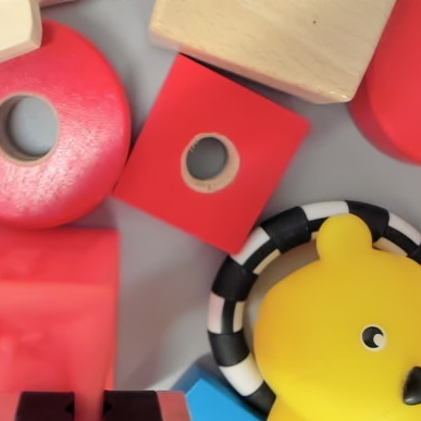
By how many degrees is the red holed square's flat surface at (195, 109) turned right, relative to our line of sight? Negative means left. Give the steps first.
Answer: Normal (right, down, forward): [0.14, 0.19, -0.97]
Result: 6
